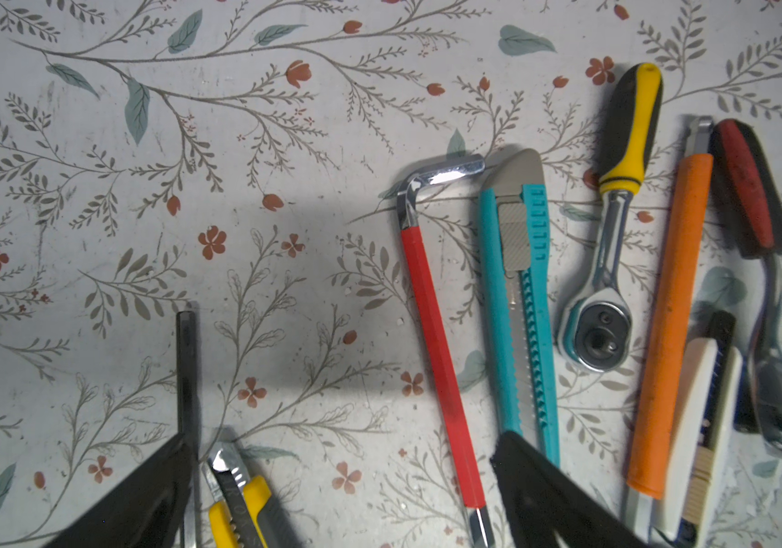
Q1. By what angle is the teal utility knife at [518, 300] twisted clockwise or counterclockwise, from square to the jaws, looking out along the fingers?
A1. 3 degrees counterclockwise

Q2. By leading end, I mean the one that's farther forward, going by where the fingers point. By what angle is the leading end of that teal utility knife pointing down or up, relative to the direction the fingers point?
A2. 61 degrees up

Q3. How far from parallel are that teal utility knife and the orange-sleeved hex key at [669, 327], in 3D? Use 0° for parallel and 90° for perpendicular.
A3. 19 degrees

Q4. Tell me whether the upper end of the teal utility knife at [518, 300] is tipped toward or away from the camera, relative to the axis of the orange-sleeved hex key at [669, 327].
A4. Toward

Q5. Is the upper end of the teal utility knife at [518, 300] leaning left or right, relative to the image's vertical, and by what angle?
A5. 4 degrees left

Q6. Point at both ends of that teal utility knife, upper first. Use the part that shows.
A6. [508, 153] and [528, 460]

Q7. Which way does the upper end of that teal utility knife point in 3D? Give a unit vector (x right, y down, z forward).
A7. [-0.05, -1.00, 0.04]

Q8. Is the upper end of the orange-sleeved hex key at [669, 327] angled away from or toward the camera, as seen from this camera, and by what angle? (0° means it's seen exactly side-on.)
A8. 12 degrees away

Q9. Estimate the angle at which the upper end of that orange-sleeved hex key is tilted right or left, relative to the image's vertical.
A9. 9 degrees right

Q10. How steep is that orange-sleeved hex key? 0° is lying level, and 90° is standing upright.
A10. 0 degrees

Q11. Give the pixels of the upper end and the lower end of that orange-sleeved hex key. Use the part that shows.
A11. [703, 116] and [636, 536]

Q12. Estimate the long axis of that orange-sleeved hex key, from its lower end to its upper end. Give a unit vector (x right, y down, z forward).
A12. [0.26, -0.95, 0.15]

